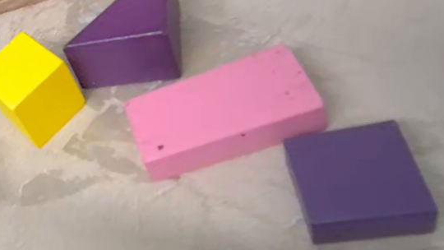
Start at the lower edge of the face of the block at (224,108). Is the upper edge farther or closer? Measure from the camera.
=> Farther.
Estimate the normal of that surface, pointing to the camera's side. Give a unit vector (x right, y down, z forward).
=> (-0.11, -0.53, -0.84)
